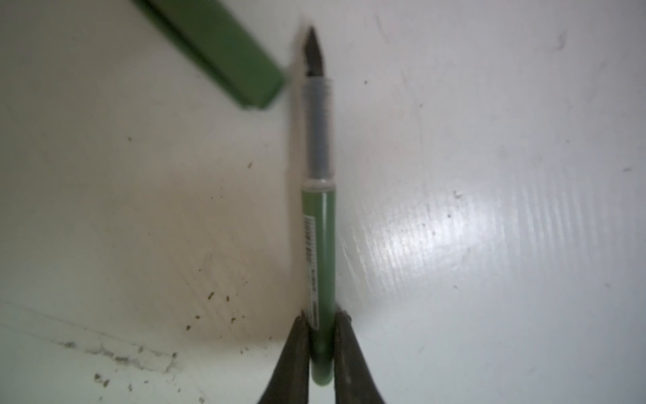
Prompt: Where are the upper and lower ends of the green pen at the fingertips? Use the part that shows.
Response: column 315, row 27 and column 323, row 385

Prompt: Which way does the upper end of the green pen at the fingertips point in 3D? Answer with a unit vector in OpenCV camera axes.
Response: x=-0.02, y=-0.97, z=-0.23

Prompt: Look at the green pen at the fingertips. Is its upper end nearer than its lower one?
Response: Yes.

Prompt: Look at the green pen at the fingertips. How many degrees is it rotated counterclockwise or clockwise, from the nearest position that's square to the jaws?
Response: 1 degree counterclockwise.

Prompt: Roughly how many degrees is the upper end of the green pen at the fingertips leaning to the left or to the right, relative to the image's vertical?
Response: 1 degree to the left.

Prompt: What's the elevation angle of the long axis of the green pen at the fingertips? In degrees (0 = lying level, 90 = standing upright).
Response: 4 degrees.

